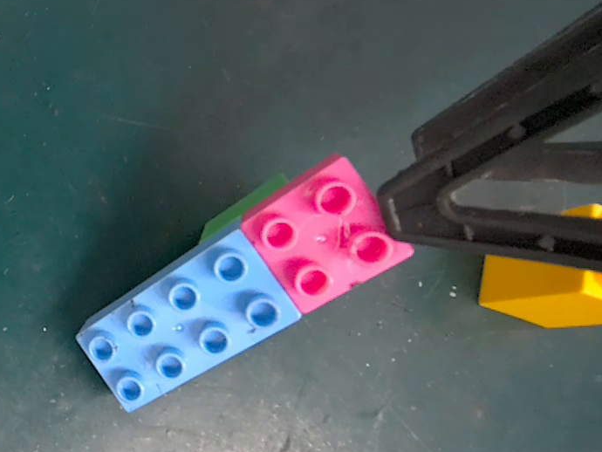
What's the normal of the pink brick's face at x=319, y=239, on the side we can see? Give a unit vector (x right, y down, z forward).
(0.32, 0.02, -0.95)
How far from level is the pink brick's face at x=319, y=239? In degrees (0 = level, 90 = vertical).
22°
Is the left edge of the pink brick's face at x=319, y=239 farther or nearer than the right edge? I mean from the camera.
nearer
